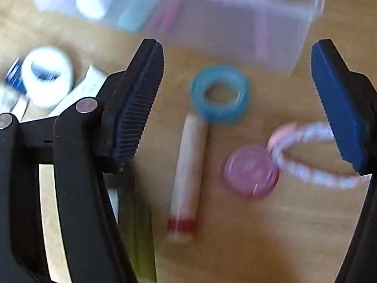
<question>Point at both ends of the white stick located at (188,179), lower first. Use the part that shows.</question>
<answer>(180,242) and (196,114)</answer>
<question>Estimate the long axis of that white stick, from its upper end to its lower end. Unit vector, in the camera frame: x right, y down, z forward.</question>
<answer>(-0.14, 0.94, -0.30)</answer>
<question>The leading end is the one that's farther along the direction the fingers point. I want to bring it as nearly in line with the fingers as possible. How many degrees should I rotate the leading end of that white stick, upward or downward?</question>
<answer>Turn it downward by 24 degrees</answer>
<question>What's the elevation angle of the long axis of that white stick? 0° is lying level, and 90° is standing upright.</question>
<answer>0 degrees</answer>
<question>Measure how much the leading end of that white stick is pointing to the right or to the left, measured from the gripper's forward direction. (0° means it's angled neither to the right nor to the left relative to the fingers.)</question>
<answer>To the right by 3 degrees</answer>
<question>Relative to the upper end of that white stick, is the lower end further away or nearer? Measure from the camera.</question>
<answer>Nearer</answer>
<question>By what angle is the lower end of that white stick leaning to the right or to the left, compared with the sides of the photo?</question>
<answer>To the left by 7 degrees</answer>
